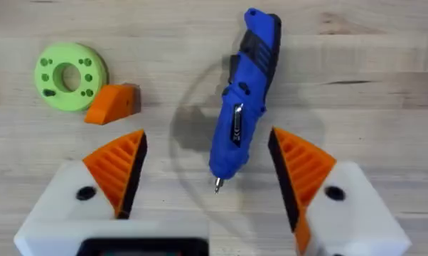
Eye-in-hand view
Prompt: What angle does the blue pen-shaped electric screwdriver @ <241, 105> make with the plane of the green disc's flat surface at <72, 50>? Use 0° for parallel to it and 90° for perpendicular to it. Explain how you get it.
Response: Ends: upper <269, 12>; lower <215, 192>
Axis, lower to upper (right, down, forward): (0.28, -0.95, -0.11)
Other normal: (-0.03, 0.17, -0.98)
Result: 3°

